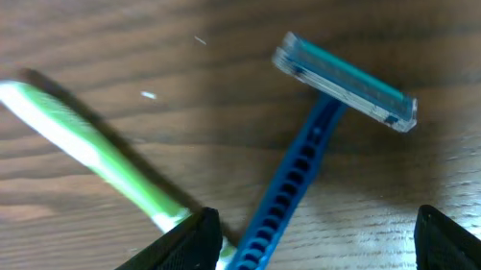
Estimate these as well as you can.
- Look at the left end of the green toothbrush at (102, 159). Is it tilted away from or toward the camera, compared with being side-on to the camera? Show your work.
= Ends: left (4, 80); right (181, 224)
Axis, right to left (right, down, forward): (-0.77, -0.62, 0.15)
Result: Away
